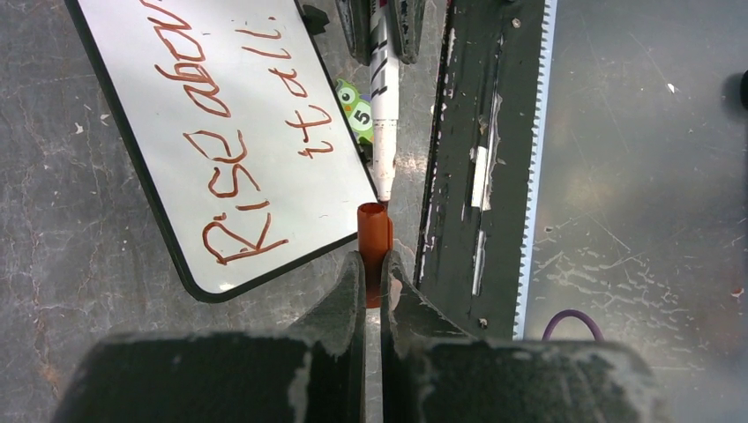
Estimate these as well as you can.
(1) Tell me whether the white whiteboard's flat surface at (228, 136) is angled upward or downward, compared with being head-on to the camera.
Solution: up
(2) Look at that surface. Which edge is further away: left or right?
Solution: right
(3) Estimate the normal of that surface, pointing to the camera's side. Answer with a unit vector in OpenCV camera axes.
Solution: [0.73, -0.31, -0.61]
